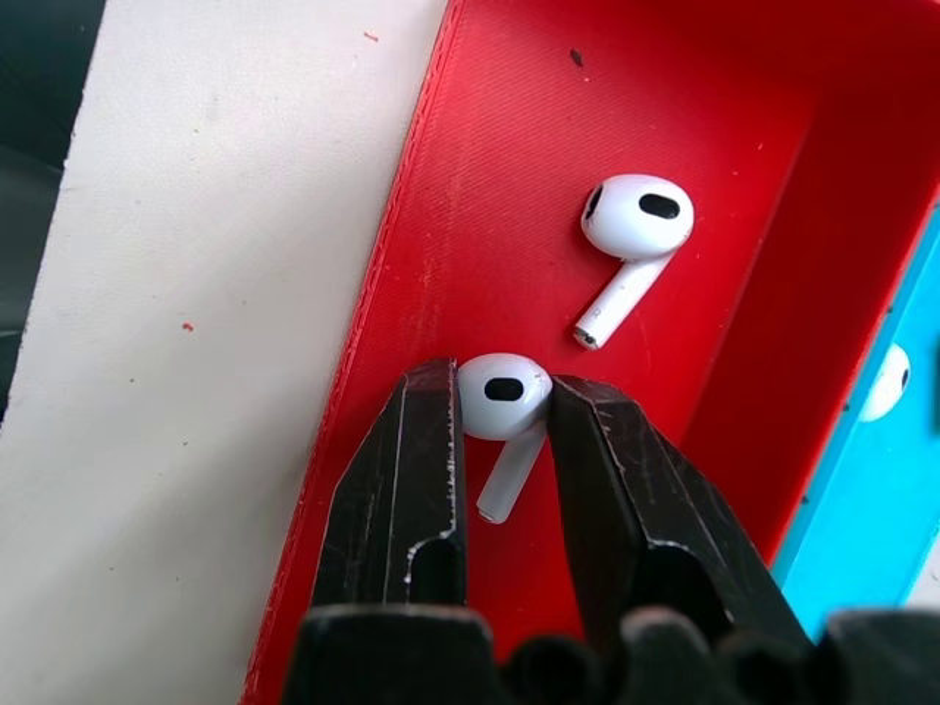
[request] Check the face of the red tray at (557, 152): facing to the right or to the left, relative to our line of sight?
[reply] right
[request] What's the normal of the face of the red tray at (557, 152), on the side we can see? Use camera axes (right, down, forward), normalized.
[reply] x=0.21, y=0.21, z=-0.96
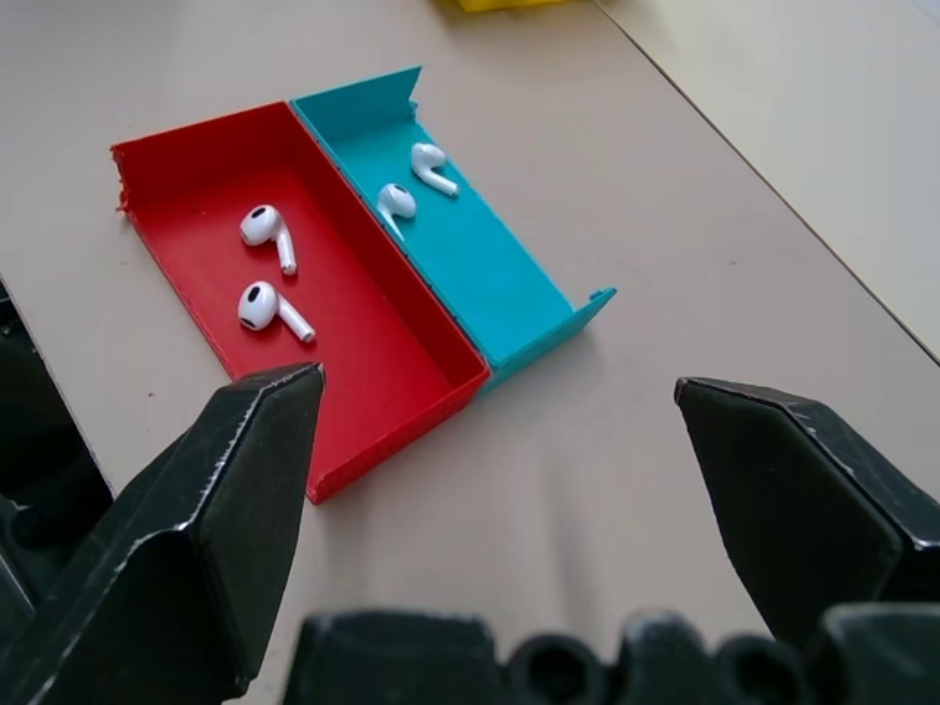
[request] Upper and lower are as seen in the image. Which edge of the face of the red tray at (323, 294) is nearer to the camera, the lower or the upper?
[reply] lower
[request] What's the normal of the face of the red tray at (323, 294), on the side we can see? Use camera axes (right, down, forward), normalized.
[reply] x=0.27, y=-0.45, z=-0.85
